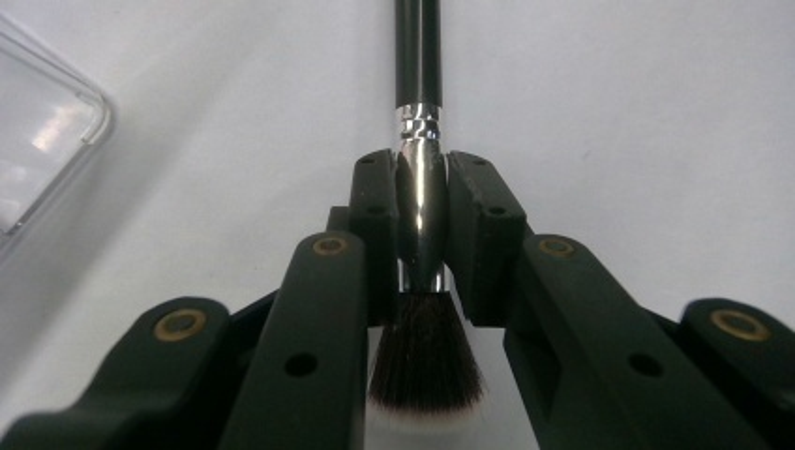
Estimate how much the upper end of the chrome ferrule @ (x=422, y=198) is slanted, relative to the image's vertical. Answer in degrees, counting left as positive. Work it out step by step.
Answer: Ends: upper (x=420, y=103); lower (x=423, y=291)
Result: 1
